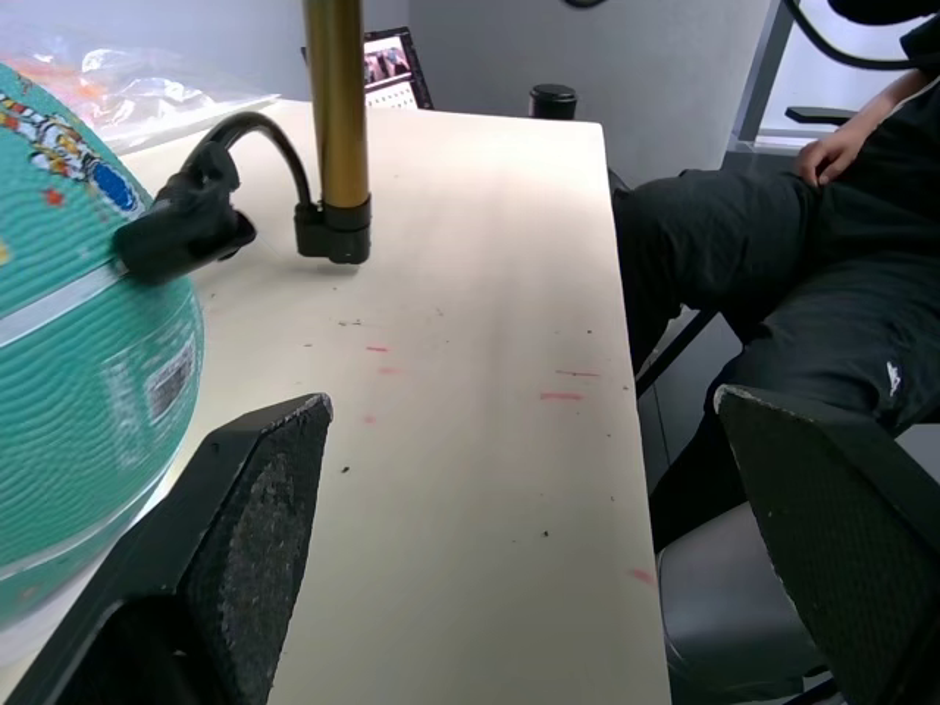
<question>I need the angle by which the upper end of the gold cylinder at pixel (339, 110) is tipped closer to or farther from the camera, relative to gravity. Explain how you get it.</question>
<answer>Ends: upper (330, 0); lower (348, 207)
Axis, lower to upper (right, down, forward): x=0.05, y=-0.77, z=-0.63
Up: x=0.07, y=-0.81, z=-0.59
Result: 3 deg closer</answer>
